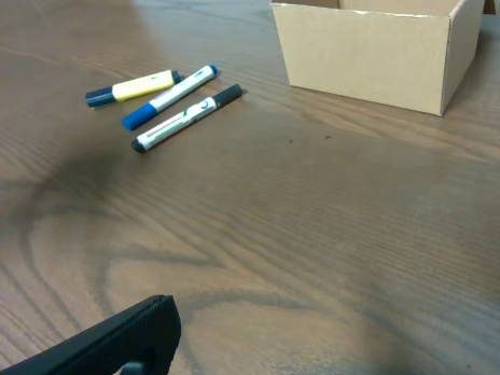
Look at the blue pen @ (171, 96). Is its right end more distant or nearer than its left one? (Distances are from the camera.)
more distant
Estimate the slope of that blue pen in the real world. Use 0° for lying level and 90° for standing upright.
1°
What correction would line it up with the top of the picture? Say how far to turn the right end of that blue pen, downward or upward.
turn it 33° downward
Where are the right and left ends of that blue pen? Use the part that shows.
(215, 67) and (125, 127)
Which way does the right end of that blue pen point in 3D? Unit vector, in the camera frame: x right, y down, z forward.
[0.68, -0.65, 0.34]
